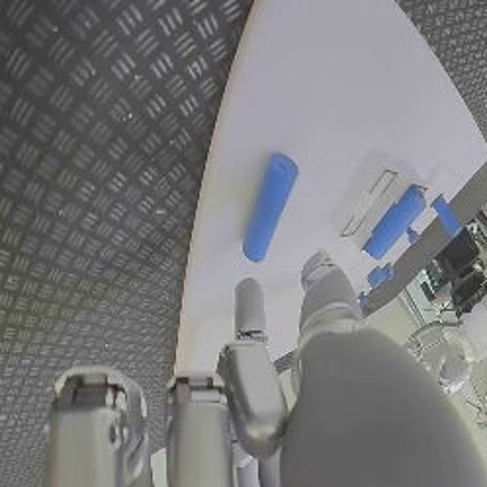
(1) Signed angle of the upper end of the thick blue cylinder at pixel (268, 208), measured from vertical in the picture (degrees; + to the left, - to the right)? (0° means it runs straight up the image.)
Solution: -20
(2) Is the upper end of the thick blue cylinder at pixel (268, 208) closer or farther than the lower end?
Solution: Closer.
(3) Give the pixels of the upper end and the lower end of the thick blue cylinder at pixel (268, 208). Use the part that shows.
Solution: (288, 157) and (250, 259)
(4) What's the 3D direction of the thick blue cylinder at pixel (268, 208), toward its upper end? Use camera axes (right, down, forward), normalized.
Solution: (0.27, -0.71, -0.65)
